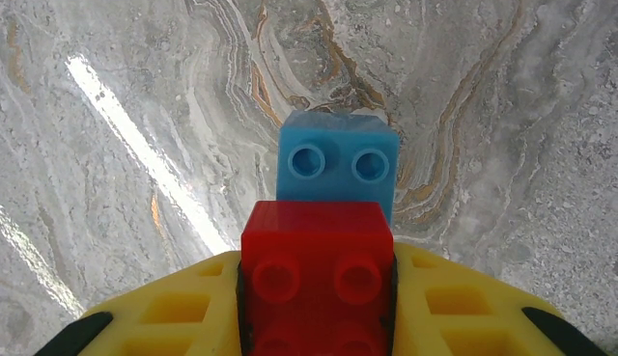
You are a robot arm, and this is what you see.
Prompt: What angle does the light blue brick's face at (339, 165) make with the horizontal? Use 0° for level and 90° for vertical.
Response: 8°

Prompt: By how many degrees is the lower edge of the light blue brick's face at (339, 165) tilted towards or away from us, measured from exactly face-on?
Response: away from us by 8°

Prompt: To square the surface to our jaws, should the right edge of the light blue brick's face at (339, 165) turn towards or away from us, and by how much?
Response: turn it away from us by 1°

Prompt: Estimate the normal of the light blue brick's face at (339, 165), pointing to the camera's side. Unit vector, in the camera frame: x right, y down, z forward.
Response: (-0.03, 0.16, -0.99)

